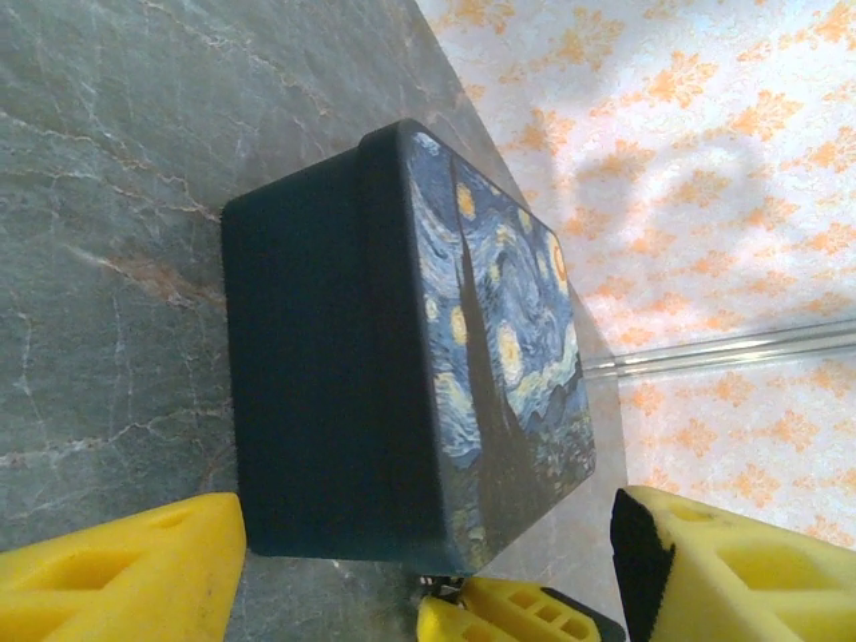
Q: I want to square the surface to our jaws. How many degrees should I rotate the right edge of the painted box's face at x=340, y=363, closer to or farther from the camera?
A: turn it farther from the camera by 29 degrees
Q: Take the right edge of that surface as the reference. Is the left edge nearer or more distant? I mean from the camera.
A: more distant
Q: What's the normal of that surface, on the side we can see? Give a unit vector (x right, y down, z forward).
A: (-0.50, -0.08, -0.86)
